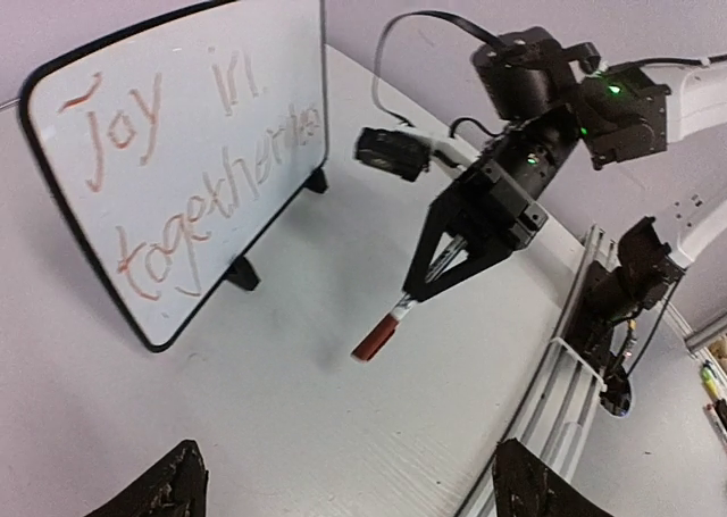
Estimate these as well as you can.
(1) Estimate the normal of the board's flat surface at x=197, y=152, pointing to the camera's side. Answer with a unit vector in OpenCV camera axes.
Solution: x=0.92, y=0.30, z=-0.25
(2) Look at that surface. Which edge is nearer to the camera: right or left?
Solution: the left edge
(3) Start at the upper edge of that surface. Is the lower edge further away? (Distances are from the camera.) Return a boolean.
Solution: true
